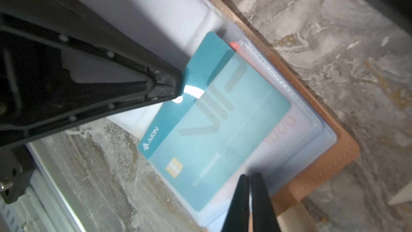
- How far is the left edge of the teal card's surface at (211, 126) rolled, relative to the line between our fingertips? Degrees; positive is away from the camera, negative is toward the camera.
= 15
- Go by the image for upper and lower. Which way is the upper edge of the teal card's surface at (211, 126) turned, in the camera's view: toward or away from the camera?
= Toward the camera.
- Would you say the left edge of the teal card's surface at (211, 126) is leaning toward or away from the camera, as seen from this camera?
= Away from the camera.
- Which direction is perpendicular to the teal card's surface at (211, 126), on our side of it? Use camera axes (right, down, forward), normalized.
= (-0.47, 0.25, -0.85)
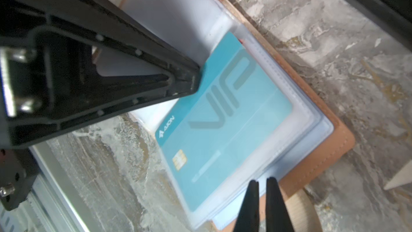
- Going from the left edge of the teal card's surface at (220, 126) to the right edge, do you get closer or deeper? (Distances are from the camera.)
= Closer.
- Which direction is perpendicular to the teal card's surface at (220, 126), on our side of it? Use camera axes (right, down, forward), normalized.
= (-0.59, 0.10, -0.80)
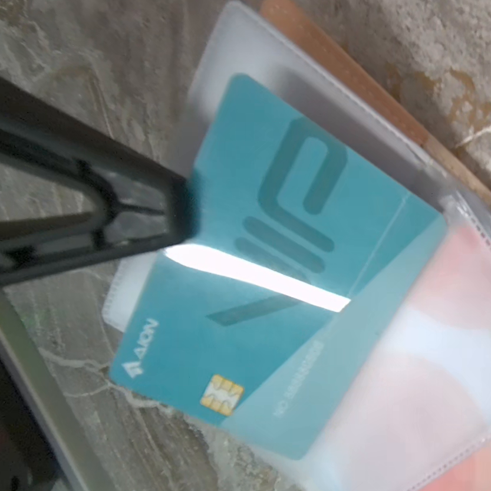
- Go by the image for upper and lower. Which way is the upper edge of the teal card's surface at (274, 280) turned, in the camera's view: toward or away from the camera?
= Toward the camera.
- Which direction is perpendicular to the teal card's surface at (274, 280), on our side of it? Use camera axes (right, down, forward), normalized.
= (-0.41, 0.25, -0.87)
